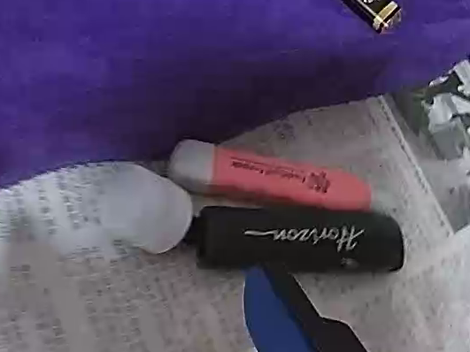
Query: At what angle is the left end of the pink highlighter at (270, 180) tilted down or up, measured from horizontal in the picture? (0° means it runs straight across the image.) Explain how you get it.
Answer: Ends: left (168, 162); right (371, 196)
Result: Up by 9°
